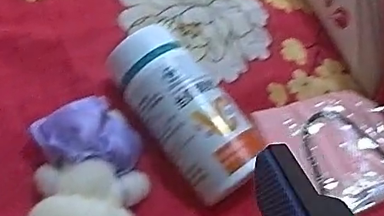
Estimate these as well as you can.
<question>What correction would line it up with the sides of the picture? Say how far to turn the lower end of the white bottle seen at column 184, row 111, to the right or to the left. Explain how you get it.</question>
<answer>Ends: lower column 243, row 185; upper column 125, row 37
Result: turn it 39° left</answer>
